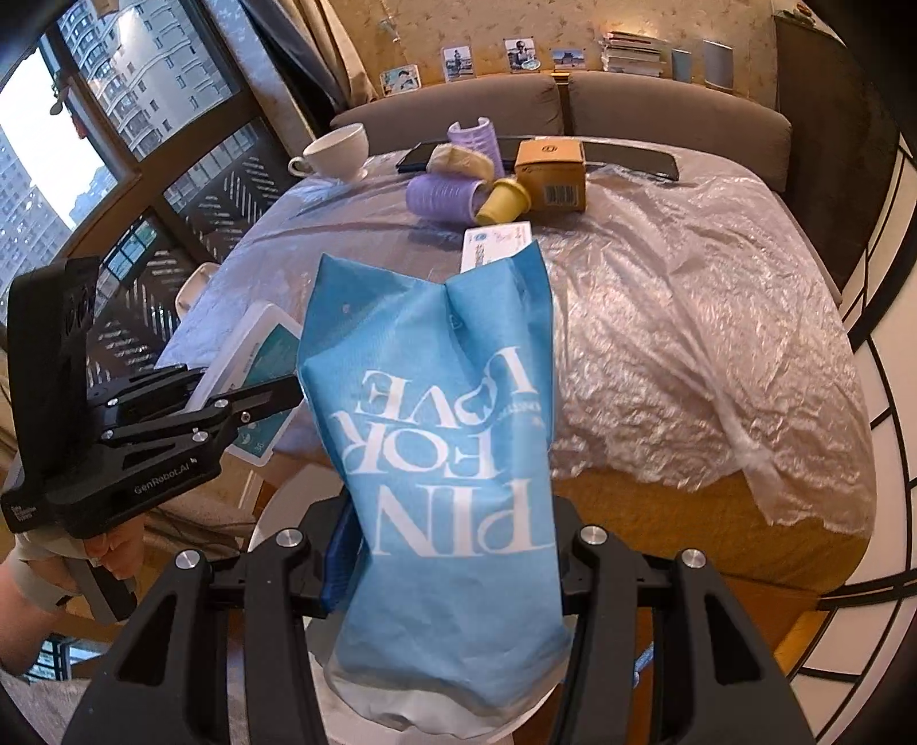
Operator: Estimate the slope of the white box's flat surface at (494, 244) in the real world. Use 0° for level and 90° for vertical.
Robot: 1 deg
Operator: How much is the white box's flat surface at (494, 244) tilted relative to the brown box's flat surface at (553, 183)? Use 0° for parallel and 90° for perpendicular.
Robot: 83 deg
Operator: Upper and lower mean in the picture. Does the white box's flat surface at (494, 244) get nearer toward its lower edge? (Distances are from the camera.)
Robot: yes
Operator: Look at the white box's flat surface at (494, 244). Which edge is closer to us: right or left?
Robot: right
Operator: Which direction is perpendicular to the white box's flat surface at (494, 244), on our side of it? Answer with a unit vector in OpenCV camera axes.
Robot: x=-0.25, y=-0.52, z=-0.81
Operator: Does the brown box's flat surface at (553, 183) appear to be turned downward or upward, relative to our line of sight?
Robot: down
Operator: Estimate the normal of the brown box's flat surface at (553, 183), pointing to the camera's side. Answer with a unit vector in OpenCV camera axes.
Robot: x=-0.22, y=0.78, z=-0.59
